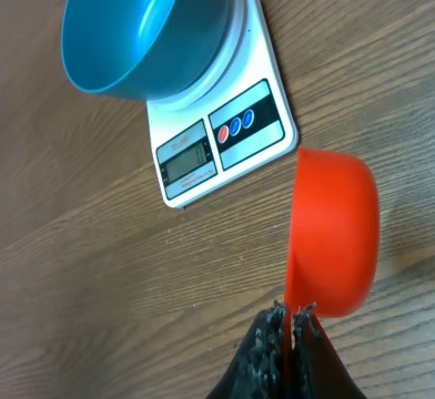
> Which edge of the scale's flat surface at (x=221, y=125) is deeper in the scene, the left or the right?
left
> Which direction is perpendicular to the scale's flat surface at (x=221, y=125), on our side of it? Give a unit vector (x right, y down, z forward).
x=-0.66, y=-0.05, z=-0.75
